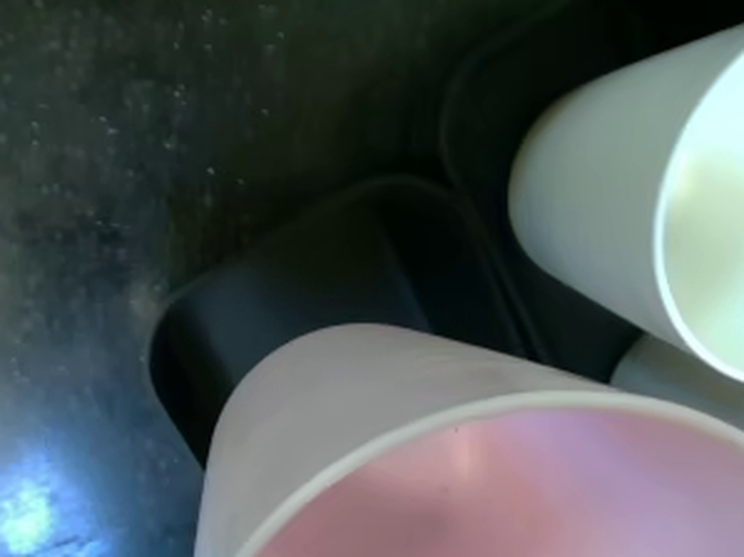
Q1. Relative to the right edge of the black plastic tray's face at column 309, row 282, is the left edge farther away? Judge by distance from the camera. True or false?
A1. false

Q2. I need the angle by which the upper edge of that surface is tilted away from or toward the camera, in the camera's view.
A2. toward the camera by 5°

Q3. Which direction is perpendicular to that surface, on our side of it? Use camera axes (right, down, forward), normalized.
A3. [0.35, 0.09, -0.93]

